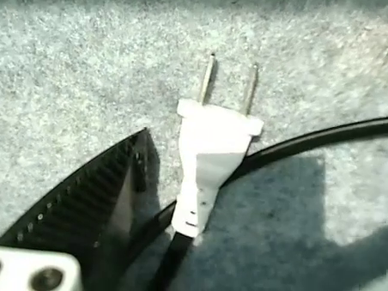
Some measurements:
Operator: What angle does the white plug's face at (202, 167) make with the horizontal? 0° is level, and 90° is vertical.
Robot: 1°
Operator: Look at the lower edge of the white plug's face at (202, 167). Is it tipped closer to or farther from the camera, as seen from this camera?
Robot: farther
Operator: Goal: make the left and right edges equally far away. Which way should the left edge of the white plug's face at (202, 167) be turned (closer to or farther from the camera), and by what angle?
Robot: turn it 3° closer to the camera
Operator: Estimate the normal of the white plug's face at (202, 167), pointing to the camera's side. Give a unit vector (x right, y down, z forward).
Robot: (-0.08, 0.24, -0.97)
